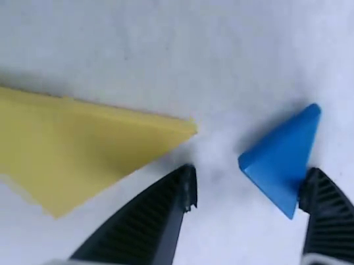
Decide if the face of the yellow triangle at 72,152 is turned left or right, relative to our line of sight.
Left
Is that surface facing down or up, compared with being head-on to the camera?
Down
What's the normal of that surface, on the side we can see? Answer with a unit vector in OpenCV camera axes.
[-0.12, 0.44, -0.89]
